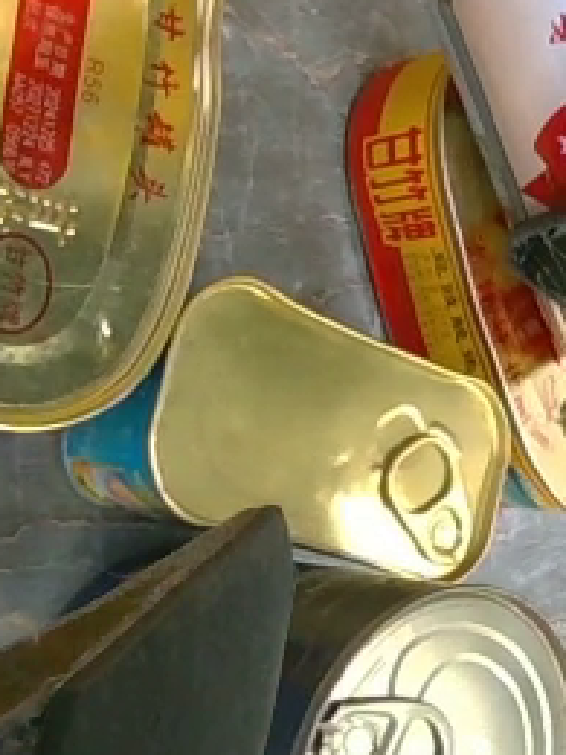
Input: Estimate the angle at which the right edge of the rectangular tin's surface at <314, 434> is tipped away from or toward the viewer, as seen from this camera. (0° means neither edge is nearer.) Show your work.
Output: Normal (right, down, forward): x=0.57, y=-0.02, z=-0.82
Result: away by 36°
